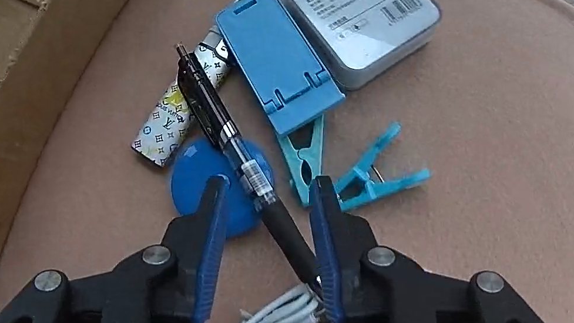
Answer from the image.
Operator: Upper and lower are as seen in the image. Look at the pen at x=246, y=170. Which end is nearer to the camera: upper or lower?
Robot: Lower
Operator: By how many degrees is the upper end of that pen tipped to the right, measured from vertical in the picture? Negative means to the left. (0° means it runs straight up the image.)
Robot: -32
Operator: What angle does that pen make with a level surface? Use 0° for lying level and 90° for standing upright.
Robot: 1 degree
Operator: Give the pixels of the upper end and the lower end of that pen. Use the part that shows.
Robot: x=173, y=46 and x=323, y=290
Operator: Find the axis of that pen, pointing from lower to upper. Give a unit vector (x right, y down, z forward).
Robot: (-0.54, -0.82, 0.18)
